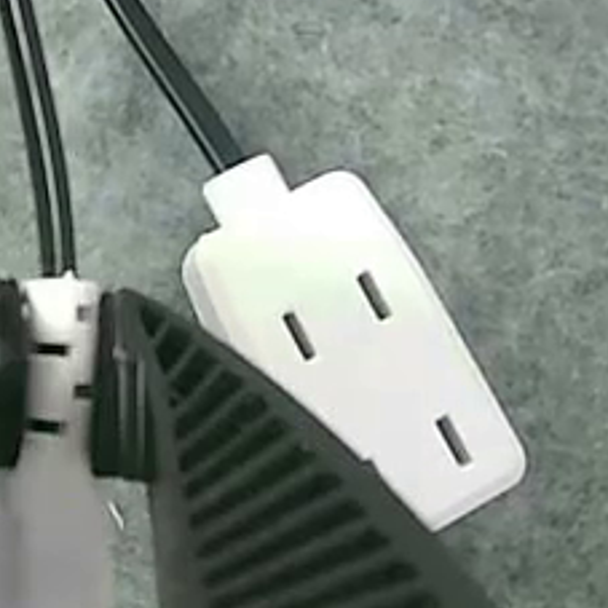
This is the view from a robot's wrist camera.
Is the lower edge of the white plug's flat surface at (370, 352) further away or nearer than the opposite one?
Nearer.
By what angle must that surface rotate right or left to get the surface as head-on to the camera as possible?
Turn it 14° left.
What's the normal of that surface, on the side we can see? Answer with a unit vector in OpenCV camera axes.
(0.20, -0.18, -0.96)
